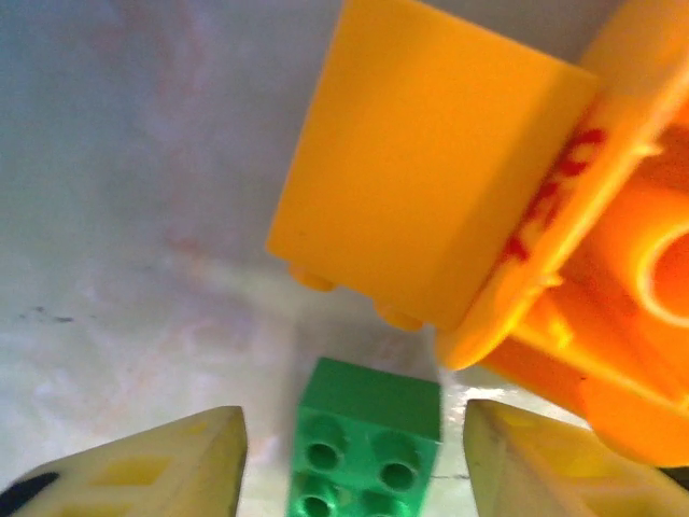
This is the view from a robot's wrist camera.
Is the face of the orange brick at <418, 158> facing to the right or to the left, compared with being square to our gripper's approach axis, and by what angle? 13° to the left
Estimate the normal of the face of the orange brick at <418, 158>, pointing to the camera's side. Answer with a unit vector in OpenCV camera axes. x=-0.23, y=0.34, z=-0.91
